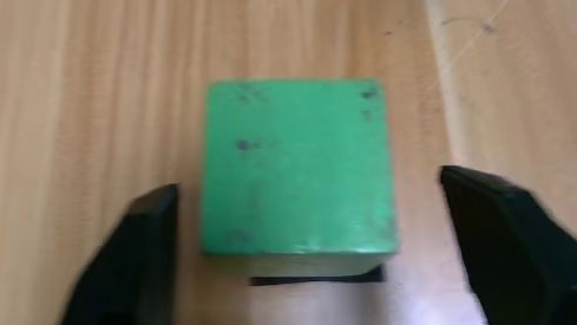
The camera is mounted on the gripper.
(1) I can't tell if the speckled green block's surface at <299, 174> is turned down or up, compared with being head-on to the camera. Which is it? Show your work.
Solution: Normal (right, down, forward): (0.09, -0.31, -0.95)
Result: Up
